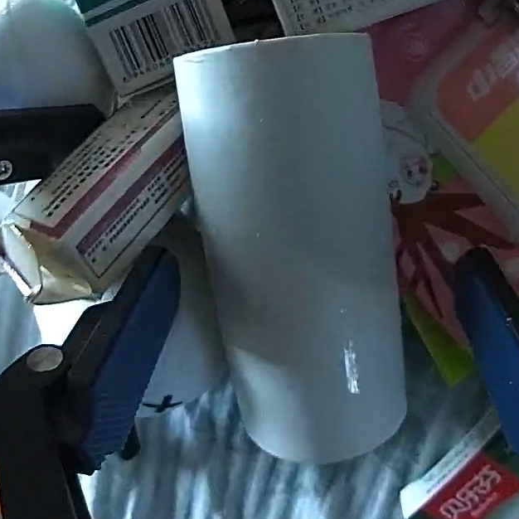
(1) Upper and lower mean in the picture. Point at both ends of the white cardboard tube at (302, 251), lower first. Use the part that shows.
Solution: (334, 462) and (274, 38)
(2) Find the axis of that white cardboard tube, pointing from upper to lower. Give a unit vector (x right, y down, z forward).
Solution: (0.15, 0.92, 0.36)
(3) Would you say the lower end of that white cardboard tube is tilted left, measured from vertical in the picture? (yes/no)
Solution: No.
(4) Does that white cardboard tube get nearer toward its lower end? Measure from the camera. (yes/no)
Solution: No.
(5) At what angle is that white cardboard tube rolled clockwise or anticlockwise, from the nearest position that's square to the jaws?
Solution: 7° anticlockwise.
